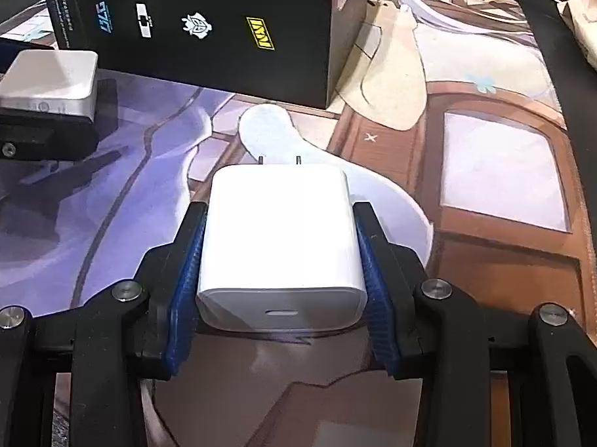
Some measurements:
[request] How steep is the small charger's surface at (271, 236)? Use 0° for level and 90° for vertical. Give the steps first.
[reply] Normal (right, down, forward): [0.02, -0.63, -0.78]
Up: [0.03, -0.60, -0.80]
Result: 2°
